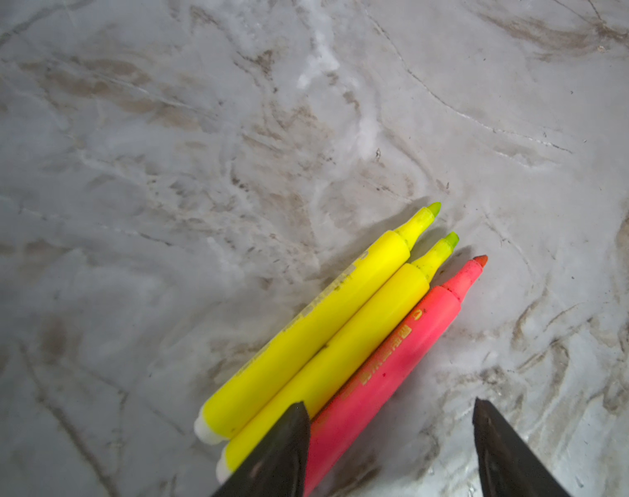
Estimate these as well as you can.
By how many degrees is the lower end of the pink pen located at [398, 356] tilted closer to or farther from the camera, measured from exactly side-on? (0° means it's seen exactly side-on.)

Closer by 3 deg.

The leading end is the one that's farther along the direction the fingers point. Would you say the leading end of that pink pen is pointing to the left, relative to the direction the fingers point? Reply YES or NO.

NO

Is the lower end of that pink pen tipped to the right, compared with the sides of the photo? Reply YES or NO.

NO

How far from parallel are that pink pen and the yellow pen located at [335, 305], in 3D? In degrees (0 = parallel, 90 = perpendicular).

1 deg.

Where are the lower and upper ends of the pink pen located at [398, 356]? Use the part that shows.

[293, 481] and [484, 254]

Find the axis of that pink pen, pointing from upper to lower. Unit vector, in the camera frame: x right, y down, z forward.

x=-0.73, y=0.67, z=-0.09

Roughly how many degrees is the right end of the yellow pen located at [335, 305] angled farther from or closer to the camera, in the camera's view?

Farther by 2 deg.

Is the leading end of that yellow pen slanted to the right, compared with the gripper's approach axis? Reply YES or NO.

YES

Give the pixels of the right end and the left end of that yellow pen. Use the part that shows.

[439, 202] and [200, 439]

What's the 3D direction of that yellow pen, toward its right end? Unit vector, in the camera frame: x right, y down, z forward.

x=0.75, y=-0.65, z=0.09

